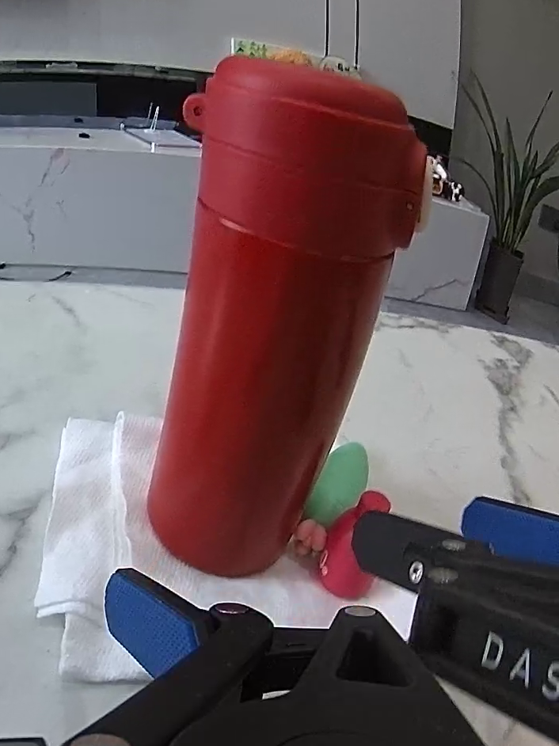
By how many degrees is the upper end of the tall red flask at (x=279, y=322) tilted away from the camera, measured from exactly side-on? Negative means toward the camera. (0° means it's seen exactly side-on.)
-30
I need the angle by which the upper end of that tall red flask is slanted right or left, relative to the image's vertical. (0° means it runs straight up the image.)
14 degrees right
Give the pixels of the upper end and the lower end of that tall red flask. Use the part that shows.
(x=323, y=70) and (x=195, y=567)
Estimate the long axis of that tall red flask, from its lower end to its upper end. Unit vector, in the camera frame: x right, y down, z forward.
x=0.28, y=-0.83, z=-0.48
